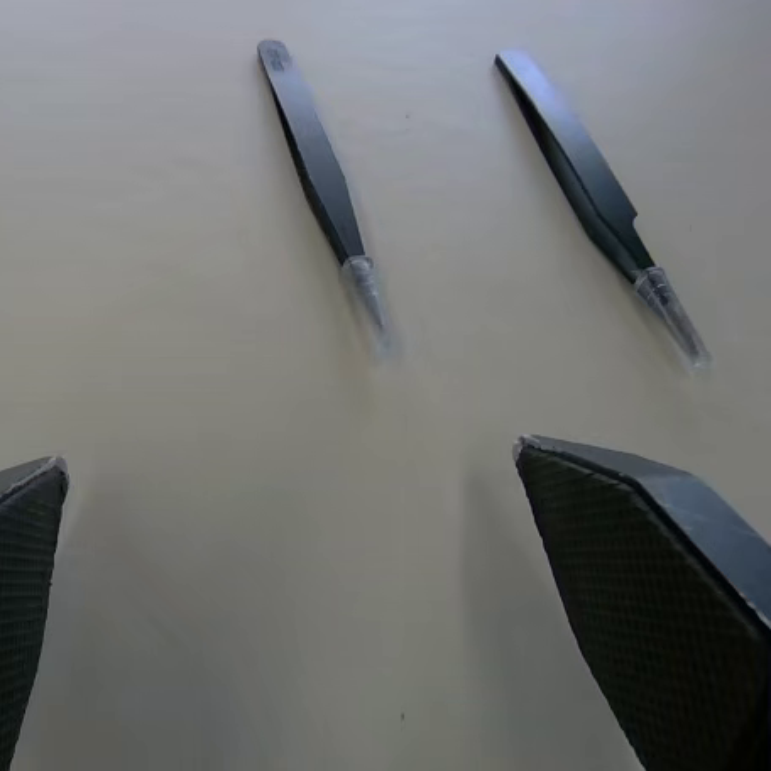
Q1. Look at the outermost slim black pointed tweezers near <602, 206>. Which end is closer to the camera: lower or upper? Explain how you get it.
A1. Ends: upper <506, 48>; lower <699, 367>
Axis, lower to upper (right, down, forward): [-0.27, -0.85, 0.46]
Result: lower

